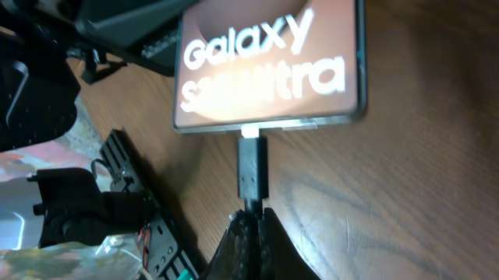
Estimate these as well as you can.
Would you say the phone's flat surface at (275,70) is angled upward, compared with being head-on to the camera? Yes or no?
Yes.
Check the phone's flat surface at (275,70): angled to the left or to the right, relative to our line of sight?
Left.
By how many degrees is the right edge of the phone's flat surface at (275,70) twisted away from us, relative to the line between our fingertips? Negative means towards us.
-27
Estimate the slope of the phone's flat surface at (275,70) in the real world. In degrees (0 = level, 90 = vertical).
6°.
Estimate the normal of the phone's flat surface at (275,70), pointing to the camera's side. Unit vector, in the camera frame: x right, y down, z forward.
(-0.46, -0.18, -0.87)
